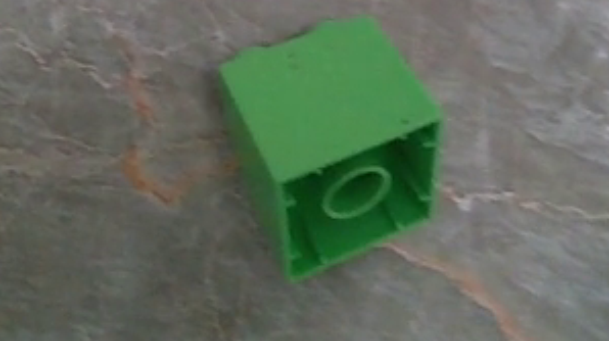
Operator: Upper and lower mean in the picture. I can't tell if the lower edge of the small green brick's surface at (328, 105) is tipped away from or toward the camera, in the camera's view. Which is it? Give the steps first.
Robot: Normal (right, down, forward): x=0.04, y=-0.61, z=-0.79
Result: Toward the camera.
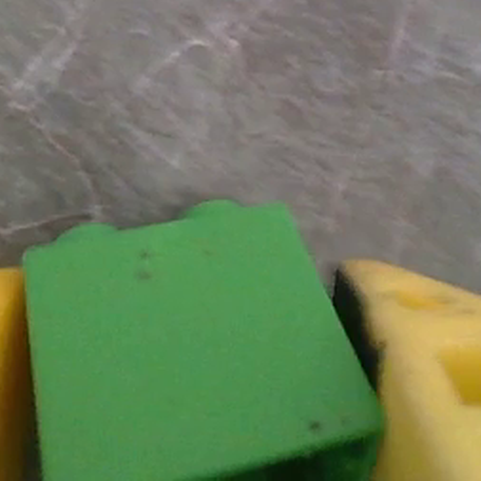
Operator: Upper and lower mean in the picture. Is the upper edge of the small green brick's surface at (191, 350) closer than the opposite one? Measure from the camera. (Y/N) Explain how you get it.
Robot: Normal (right, down, forward): x=0.13, y=-0.52, z=-0.84
Result: N
